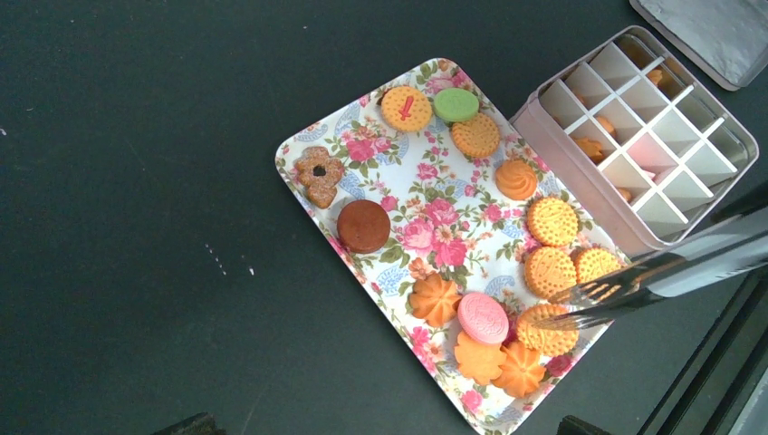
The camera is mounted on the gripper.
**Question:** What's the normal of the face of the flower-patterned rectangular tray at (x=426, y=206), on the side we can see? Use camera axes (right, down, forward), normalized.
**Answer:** x=0.17, y=-0.32, z=-0.93

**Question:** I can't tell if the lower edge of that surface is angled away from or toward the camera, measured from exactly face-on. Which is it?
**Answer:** toward the camera

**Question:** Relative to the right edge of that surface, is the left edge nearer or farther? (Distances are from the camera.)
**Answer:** nearer

